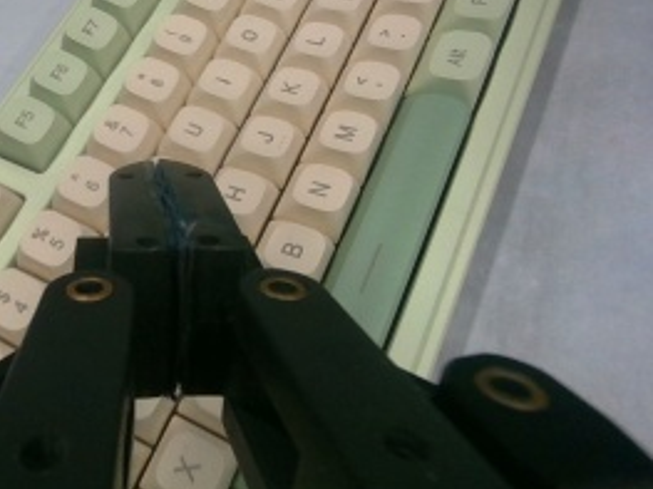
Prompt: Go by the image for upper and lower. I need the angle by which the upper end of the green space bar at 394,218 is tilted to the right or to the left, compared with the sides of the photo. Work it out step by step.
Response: Ends: upper 441,95; lower 349,332
Result: 21 degrees to the right

